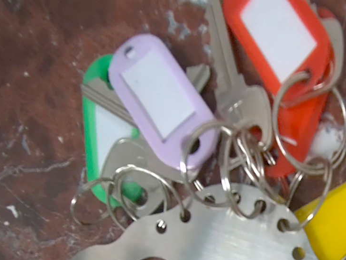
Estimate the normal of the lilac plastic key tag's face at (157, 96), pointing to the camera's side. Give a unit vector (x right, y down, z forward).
(-0.50, -0.39, -0.78)

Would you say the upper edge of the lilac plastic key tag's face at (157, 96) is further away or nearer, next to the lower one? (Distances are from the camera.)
Further away

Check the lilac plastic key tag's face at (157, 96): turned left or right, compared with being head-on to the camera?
Left

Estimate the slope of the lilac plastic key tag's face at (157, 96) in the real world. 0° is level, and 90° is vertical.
5°

